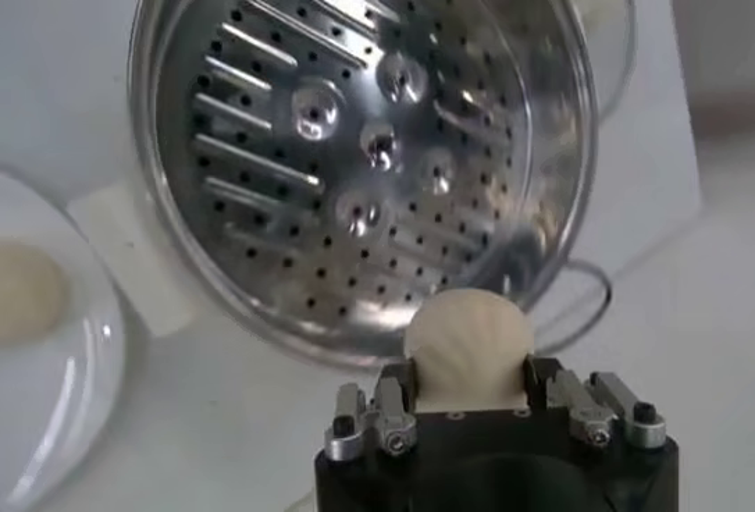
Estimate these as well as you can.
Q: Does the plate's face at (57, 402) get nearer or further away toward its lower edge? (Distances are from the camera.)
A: Further away
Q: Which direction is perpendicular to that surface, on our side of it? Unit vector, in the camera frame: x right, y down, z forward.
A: [0.28, 0.14, -0.95]
